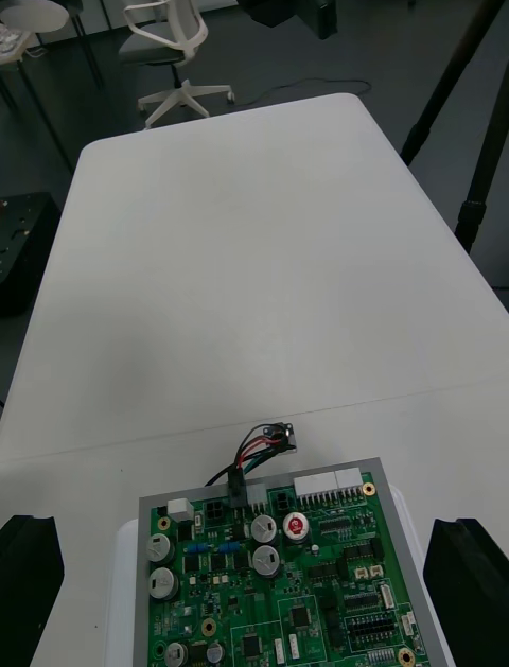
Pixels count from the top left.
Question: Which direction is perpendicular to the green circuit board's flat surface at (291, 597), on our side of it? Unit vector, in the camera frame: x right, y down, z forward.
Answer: (-0.11, -0.59, -0.80)

